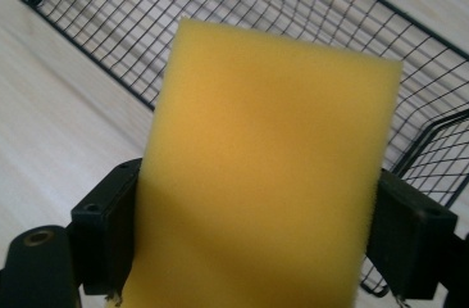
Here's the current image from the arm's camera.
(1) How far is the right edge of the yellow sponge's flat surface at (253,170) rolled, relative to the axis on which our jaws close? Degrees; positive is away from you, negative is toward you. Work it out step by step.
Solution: Normal (right, down, forward): [-0.01, 0.02, -1.00]
Line between the fingertips: [1.00, 0.01, 0.06]
Result: -4
